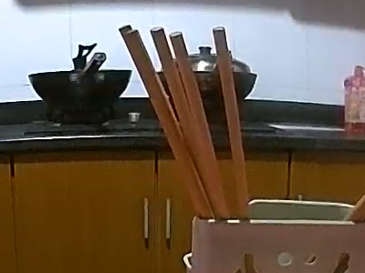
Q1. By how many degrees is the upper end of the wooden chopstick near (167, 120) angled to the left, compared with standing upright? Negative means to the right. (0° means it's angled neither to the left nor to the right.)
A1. 22

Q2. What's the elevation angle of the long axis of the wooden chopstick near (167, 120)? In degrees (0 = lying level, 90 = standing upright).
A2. 66°

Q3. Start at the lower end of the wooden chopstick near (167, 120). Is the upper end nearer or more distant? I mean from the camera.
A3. nearer

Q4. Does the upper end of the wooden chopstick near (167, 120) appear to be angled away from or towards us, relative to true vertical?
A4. towards

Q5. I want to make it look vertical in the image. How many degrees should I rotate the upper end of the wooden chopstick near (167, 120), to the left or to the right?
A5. turn it 22° right

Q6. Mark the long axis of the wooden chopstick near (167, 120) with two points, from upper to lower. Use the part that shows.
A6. (126, 25) and (205, 217)

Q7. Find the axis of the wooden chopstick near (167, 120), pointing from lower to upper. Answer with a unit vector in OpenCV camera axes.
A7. x=-0.35, y=-0.91, z=-0.21

